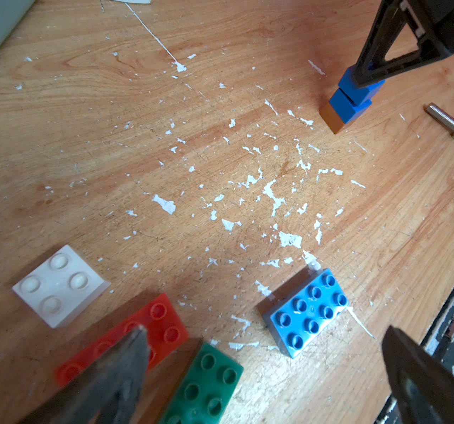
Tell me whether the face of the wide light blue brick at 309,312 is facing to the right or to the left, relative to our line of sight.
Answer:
Right.
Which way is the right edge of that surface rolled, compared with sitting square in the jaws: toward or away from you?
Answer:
Away.
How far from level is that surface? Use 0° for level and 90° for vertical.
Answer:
4°.
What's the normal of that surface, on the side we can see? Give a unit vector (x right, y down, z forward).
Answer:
(0.12, -0.37, -0.92)
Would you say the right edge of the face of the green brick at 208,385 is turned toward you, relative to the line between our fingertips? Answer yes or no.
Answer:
No.
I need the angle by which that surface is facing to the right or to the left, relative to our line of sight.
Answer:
5° right.
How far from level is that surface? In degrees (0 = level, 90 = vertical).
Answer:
2°.
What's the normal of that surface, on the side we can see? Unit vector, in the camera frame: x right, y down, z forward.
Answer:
(0.14, -0.33, -0.93)
